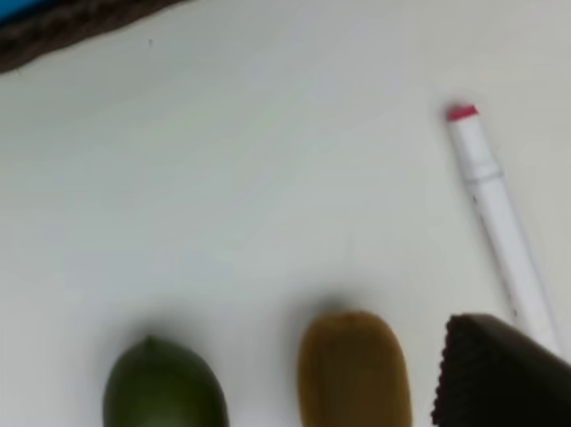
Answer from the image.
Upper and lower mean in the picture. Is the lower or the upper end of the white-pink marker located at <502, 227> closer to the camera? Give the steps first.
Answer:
Ends: upper <459, 105>; lower <548, 357>
Axis, lower to upper (right, down, forward): [-0.31, -0.94, -0.11]
Result: upper
